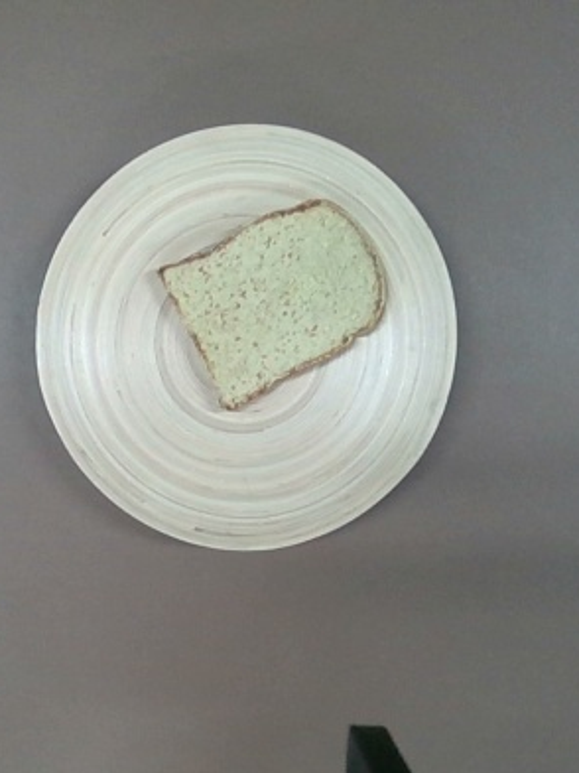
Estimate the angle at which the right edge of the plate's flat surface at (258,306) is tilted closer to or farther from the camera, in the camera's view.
0 degrees.
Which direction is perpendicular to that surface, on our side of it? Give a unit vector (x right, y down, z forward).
(0.04, 0.08, -1.00)
